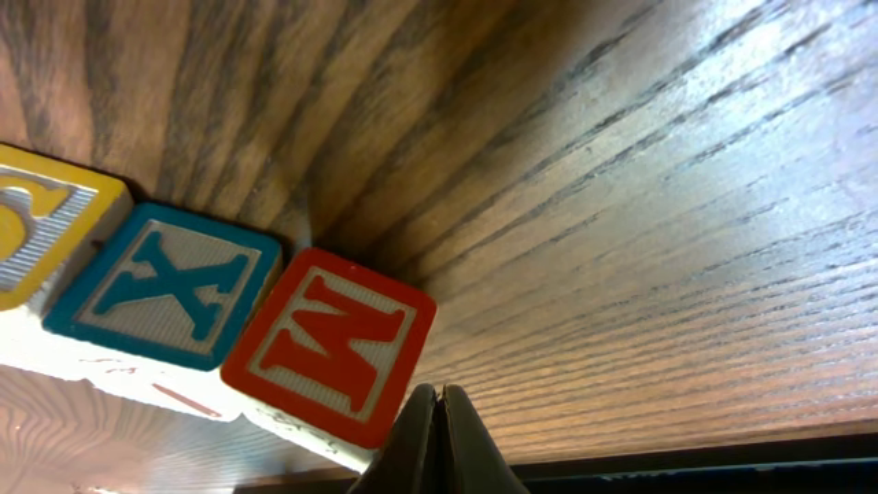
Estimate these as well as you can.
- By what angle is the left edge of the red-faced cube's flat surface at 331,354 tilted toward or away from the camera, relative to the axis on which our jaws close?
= Toward the camera by 14 degrees.
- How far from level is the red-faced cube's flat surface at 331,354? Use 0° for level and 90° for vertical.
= 84 degrees.
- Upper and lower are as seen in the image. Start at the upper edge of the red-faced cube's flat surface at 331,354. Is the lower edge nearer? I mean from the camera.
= Yes.
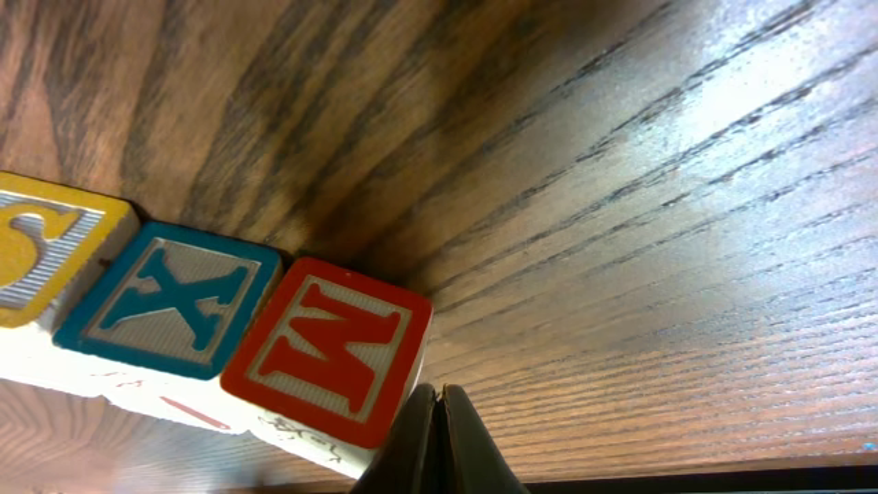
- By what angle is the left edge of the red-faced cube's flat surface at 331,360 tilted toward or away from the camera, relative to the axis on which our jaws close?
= Toward the camera by 9 degrees.
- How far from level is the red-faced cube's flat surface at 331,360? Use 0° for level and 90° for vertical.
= 86 degrees.
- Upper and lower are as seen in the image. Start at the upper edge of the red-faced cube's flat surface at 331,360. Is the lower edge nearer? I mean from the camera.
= Yes.
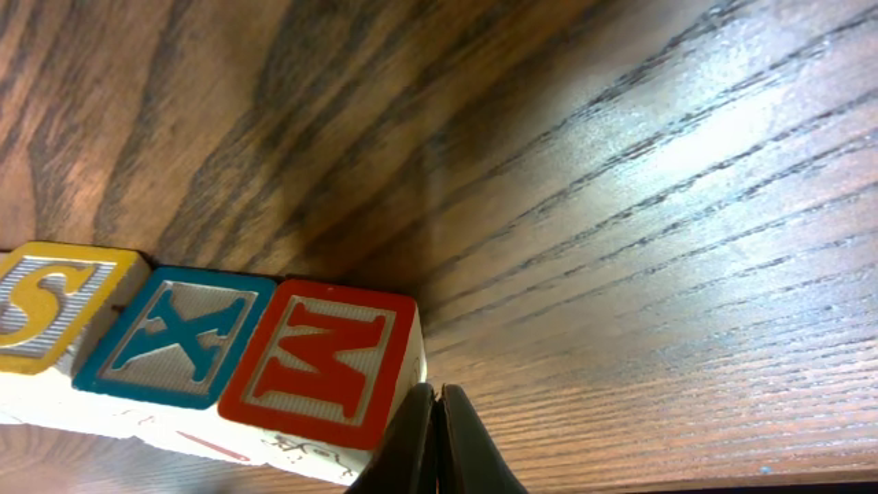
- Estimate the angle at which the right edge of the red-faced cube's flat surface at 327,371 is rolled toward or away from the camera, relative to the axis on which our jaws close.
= Away from the camera by 1 degree.
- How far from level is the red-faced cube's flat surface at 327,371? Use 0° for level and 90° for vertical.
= 88 degrees.
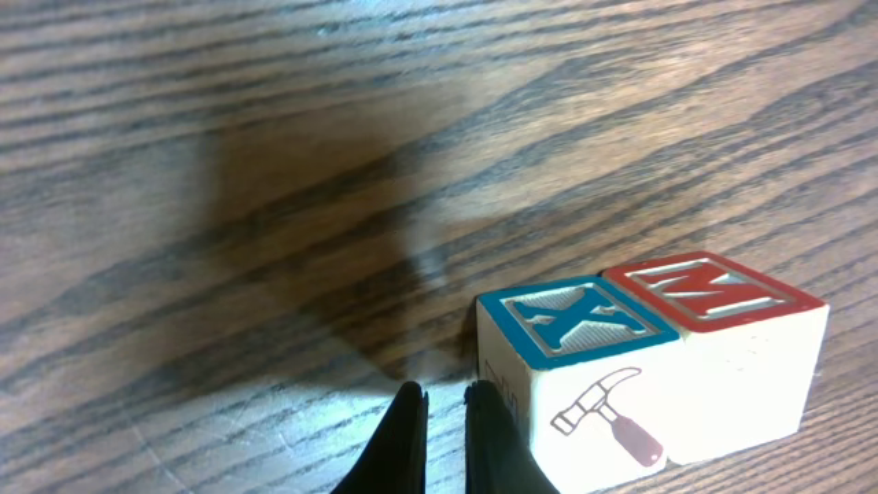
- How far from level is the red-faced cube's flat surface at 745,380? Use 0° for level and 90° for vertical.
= 1 degree.
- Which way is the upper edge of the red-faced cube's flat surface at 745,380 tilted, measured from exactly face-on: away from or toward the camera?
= Toward the camera.
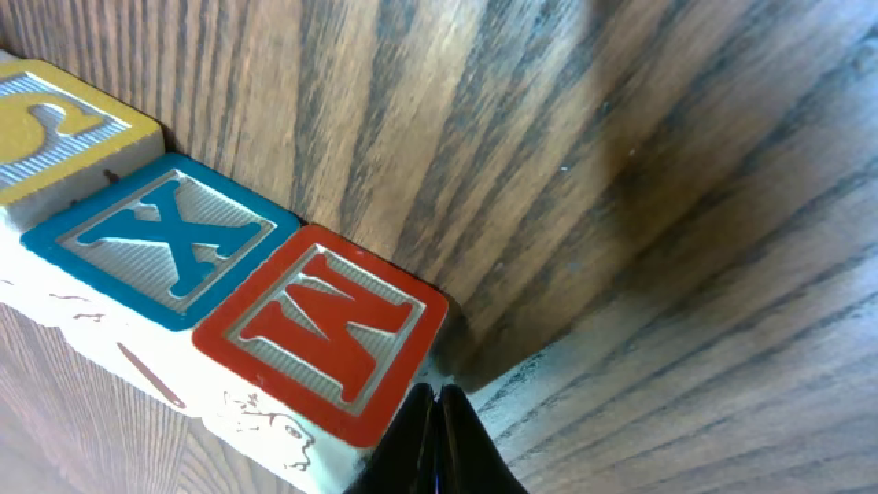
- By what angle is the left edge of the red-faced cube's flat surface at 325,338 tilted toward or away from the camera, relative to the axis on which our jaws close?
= Toward the camera by 16 degrees.
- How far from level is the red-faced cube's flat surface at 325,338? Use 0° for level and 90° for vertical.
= 86 degrees.
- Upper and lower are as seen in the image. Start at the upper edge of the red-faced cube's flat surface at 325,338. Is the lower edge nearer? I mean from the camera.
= Yes.
